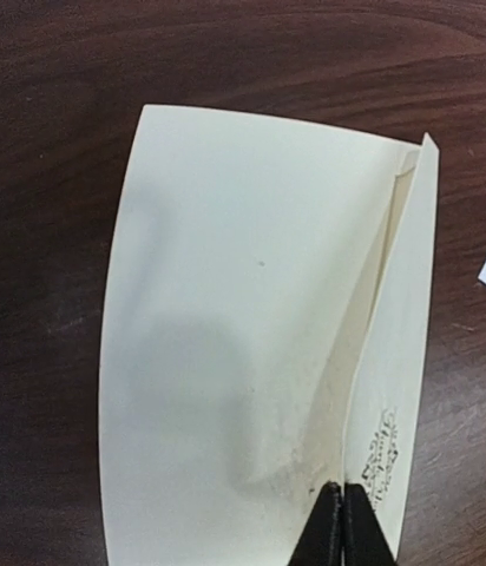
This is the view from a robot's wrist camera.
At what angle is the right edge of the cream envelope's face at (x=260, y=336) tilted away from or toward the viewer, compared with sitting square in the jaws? 12 degrees away from the viewer
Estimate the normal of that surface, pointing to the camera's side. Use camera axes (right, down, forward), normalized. x=-0.04, y=-0.09, z=-1.00
